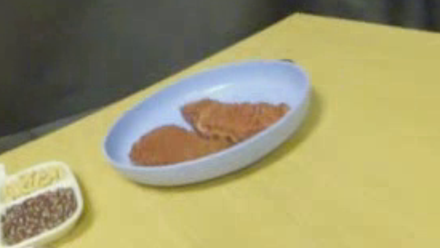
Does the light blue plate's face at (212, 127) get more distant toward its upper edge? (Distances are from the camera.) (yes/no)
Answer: Yes.
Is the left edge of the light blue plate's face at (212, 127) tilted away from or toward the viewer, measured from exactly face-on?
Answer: Away from the viewer.
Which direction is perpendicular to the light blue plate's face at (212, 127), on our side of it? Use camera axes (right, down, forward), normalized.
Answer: x=-0.35, y=-0.82, z=-0.46
